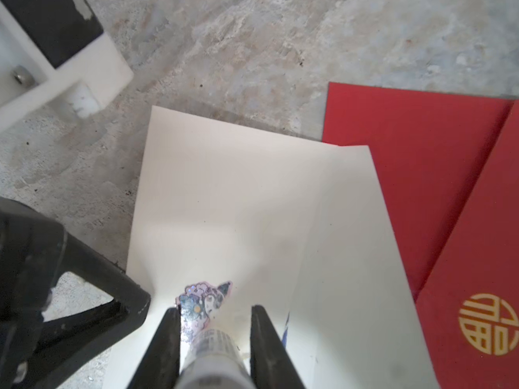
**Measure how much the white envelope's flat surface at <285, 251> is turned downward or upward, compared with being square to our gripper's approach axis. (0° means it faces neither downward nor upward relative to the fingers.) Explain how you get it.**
Normal (right, down, forward): (0.07, -0.12, -0.99)
Fingers: (-0.17, -0.52, 0.84)
Result: upward by 38°

